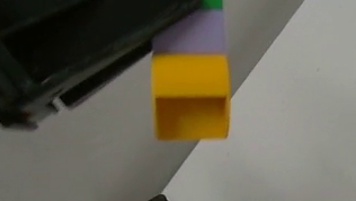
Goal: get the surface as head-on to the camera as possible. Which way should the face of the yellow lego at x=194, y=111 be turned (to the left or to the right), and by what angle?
turn it to the left by 2°
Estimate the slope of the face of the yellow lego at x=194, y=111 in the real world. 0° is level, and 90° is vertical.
65°
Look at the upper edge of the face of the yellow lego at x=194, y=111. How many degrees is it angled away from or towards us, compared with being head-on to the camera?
towards us by 13°
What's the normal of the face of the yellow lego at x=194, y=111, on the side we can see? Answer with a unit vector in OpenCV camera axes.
[0.00, 0.19, -0.98]
